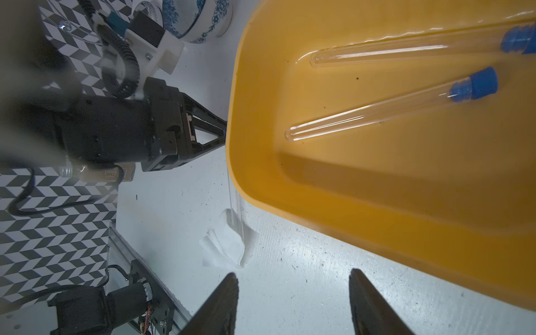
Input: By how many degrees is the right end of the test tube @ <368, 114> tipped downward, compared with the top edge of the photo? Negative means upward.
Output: -14
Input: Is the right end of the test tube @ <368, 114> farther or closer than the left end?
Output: closer
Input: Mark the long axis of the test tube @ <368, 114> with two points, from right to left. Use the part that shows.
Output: <497, 81> and <285, 136>
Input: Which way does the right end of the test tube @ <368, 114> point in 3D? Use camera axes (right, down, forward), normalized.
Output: (0.79, -0.12, -0.60)
